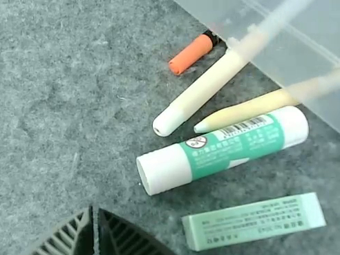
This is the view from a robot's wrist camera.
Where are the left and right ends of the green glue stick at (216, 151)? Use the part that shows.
(140, 178) and (306, 120)
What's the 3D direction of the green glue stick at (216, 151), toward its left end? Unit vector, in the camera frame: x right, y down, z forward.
(-0.92, 0.30, -0.26)
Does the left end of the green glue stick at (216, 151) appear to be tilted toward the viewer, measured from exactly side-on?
Yes
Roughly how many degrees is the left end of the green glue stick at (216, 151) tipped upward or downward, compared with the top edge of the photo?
19 deg down
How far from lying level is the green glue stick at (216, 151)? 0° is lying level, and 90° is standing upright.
0 deg
